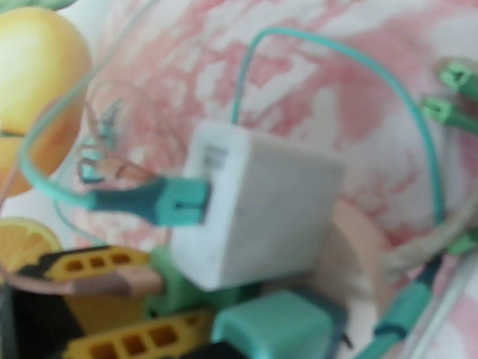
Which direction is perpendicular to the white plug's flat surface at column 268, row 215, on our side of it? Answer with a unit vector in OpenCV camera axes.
[0.60, 0.28, -0.75]
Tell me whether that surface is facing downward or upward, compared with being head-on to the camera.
down
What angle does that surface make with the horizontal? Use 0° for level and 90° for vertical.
89 deg
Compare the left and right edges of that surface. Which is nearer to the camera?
left
